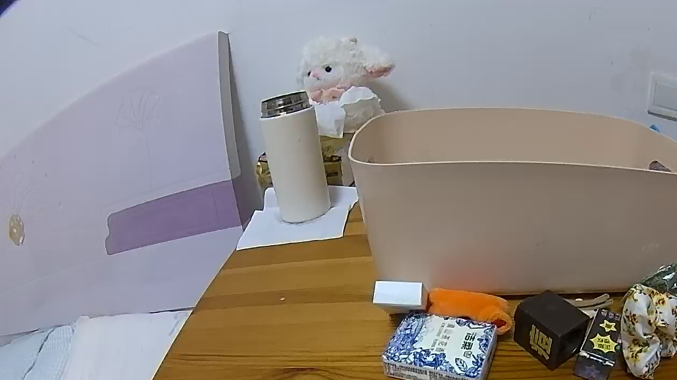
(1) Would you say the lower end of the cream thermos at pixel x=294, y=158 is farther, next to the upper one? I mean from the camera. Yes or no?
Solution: Yes.
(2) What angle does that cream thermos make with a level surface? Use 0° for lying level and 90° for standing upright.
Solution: 89°.
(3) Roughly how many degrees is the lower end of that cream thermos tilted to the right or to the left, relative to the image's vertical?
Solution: 11° right.
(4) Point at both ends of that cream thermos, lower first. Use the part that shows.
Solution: x=307, y=222 and x=283, y=94
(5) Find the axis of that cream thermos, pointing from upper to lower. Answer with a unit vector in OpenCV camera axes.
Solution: x=0.16, y=0.92, z=0.35
